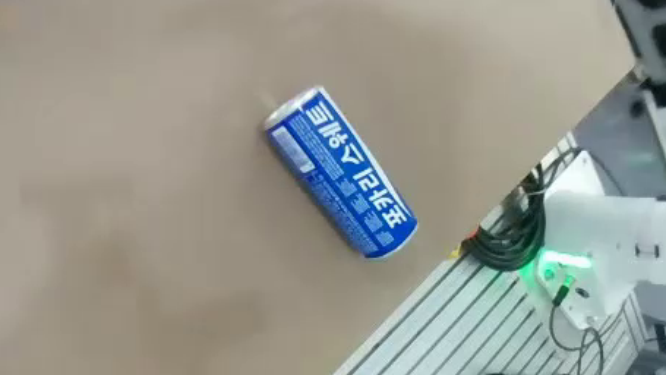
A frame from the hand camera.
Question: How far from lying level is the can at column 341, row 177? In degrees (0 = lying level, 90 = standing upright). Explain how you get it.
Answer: Ends: lower column 394, row 253; upper column 287, row 101
Axis, upper to lower (right, down, forward): [0.56, 0.79, 0.26]
Up: [0.46, -0.08, -0.89]
Result: 2°.

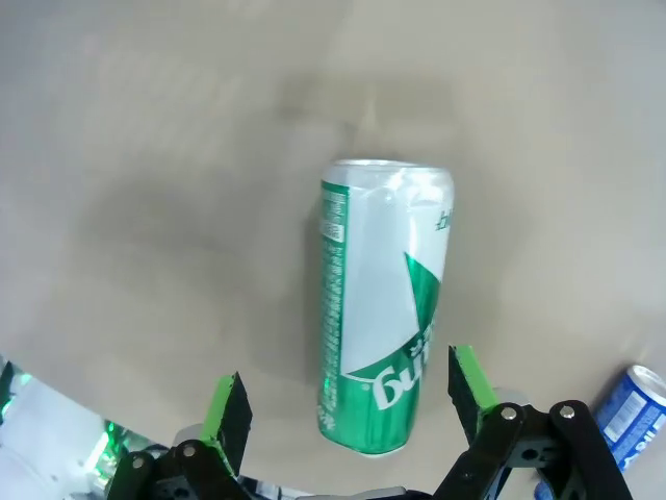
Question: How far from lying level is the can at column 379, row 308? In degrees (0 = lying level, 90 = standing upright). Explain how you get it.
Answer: Ends: upper column 397, row 161; lower column 356, row 454
Axis, lower to upper (right, down, forward): [0.09, -0.96, -0.25]
Up: [-0.03, 0.31, -0.95]
Result: 3°.

